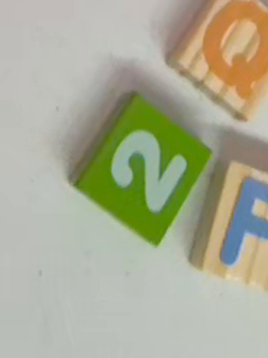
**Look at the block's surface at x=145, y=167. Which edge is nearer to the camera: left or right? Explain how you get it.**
Normal (right, down, forward): (0.19, 0.04, -0.98)
Result: Left.

